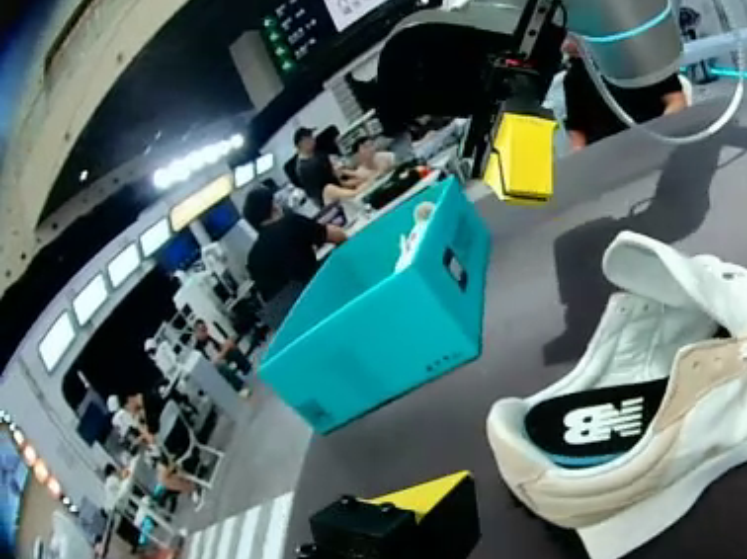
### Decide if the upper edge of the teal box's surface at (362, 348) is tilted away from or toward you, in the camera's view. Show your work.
Normal (right, down, forward): [-0.24, 0.49, -0.84]
Result: Toward

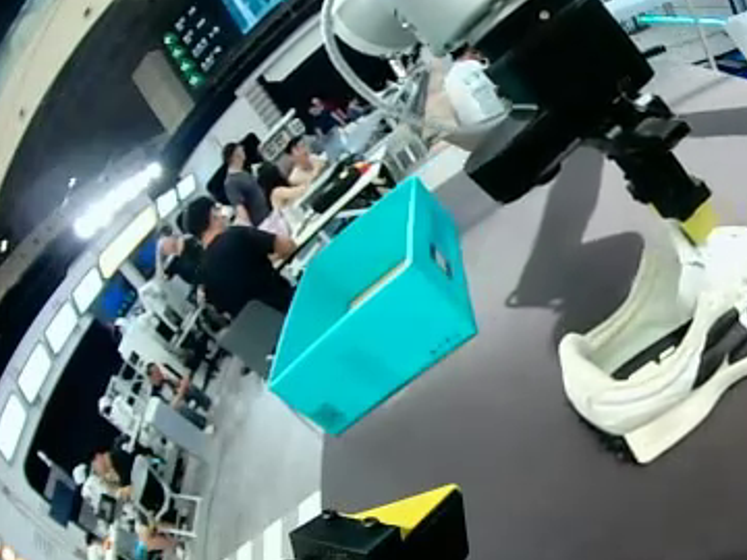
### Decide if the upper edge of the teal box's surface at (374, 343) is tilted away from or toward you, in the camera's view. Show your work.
Normal (right, down, forward): [-0.04, 0.52, -0.85]
Result: Toward

